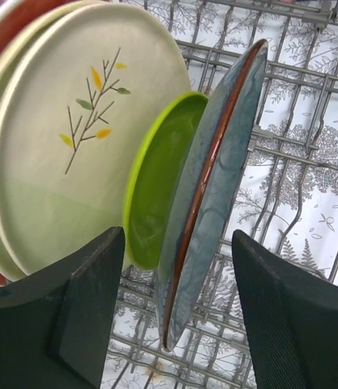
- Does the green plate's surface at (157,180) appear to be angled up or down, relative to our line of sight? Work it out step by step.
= Normal (right, down, forward): [0.85, 0.27, -0.45]
Result: down
